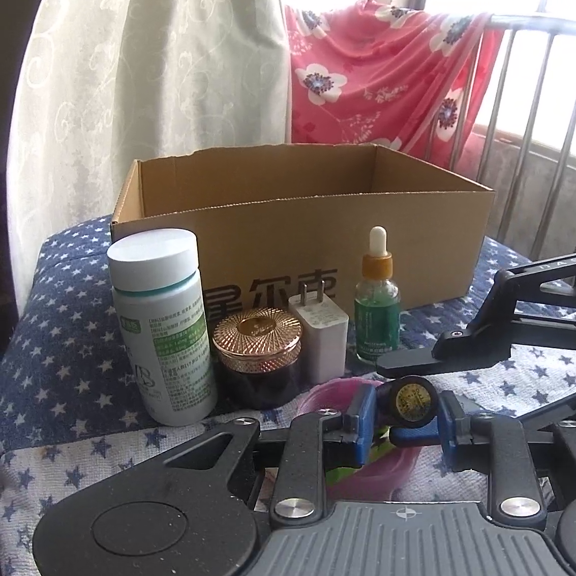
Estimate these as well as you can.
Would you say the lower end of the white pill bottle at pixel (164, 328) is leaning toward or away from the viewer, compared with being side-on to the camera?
away from the viewer
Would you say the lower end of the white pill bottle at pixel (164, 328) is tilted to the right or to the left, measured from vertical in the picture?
to the right
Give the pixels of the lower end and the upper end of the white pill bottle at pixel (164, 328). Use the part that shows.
(185, 425) and (153, 229)
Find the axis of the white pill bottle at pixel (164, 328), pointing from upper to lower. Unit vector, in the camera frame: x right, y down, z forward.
[-0.02, 0.92, 0.40]
